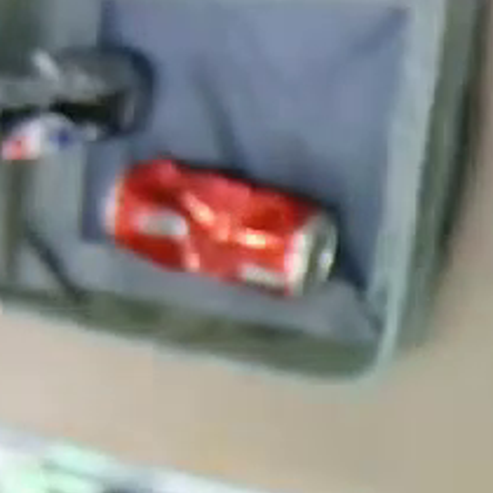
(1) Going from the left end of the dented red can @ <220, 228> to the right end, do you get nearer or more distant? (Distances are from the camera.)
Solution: Nearer.
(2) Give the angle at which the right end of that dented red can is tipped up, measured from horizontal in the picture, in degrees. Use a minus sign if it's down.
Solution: -16
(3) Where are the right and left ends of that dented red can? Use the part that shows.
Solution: <333, 260> and <107, 197>
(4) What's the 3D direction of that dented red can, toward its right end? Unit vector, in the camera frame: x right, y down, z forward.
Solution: [0.86, 0.26, -0.45]
